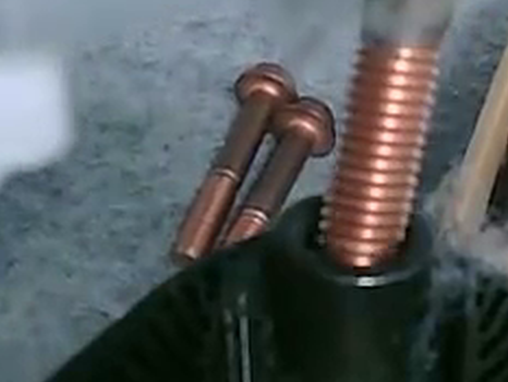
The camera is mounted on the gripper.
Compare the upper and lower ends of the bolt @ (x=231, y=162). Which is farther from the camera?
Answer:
upper
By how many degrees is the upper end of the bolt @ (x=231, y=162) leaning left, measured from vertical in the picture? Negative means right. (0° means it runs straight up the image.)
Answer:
-24
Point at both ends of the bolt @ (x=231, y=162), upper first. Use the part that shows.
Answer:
(x=275, y=64) and (x=185, y=264)
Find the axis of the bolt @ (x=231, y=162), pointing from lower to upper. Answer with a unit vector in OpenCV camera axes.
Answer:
x=0.29, y=-0.72, z=0.63
